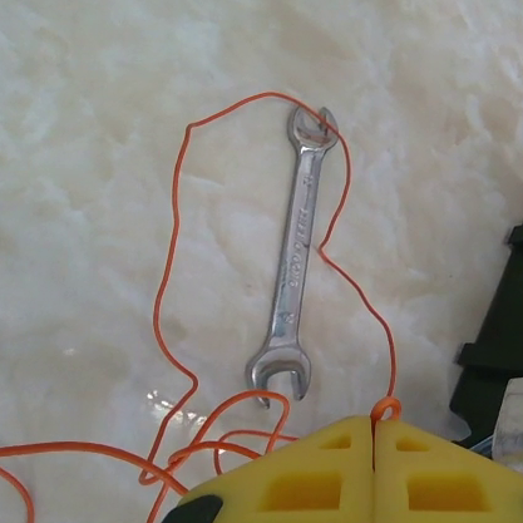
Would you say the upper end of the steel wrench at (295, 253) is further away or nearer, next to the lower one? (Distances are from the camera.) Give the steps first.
Ends: upper (315, 110); lower (274, 397)
Axis, lower to upper (right, down, forward): (0.15, -0.97, 0.18)
Result: further away
